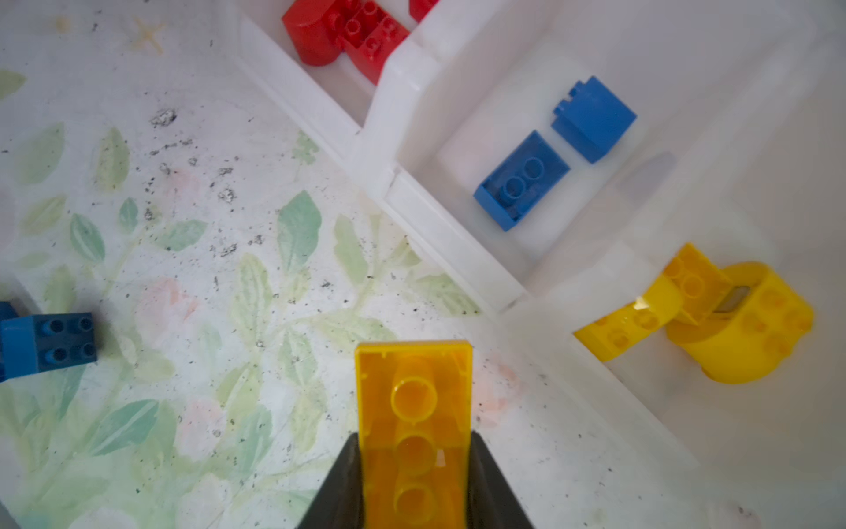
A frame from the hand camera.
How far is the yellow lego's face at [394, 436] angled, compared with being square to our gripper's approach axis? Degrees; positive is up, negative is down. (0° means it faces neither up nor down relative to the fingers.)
22
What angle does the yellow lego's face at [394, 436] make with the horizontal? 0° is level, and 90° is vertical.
8 degrees.
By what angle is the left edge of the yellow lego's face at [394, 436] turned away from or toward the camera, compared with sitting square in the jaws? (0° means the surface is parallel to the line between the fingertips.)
Toward by 1 degree.
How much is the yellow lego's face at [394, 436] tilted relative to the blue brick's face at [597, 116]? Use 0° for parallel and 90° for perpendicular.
8 degrees.
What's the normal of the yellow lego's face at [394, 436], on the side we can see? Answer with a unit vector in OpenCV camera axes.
x=0.05, y=0.03, z=-1.00
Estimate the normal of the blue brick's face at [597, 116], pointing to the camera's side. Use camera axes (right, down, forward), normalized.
x=0.01, y=-0.09, z=-1.00
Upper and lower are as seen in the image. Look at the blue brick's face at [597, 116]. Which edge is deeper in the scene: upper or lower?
Upper.
